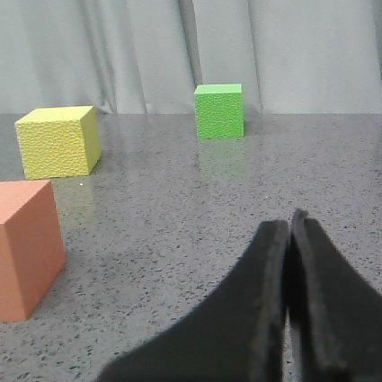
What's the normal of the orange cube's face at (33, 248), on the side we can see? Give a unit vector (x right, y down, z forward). [0.99, -0.05, -0.15]
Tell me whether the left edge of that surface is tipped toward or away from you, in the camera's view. toward
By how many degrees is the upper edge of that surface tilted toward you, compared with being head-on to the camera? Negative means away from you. -1
